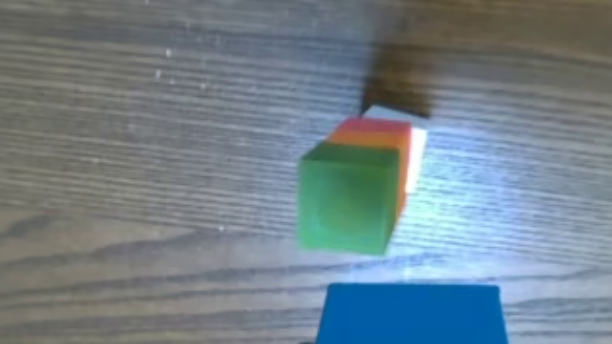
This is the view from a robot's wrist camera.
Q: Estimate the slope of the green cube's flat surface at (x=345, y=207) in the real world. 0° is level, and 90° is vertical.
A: 1°
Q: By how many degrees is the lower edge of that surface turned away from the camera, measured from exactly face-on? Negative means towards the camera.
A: 15
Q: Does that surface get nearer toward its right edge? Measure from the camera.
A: Yes
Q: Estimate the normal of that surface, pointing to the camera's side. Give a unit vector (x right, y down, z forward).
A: [-0.23, 0.21, -0.95]
